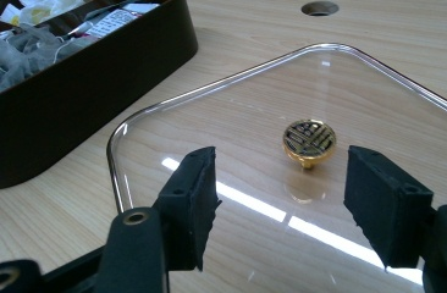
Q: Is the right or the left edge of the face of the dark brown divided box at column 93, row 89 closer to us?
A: Left.
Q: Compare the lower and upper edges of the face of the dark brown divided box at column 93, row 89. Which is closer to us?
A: Upper.
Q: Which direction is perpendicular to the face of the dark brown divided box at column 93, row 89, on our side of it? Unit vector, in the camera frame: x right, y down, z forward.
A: (0.79, 0.35, -0.50)
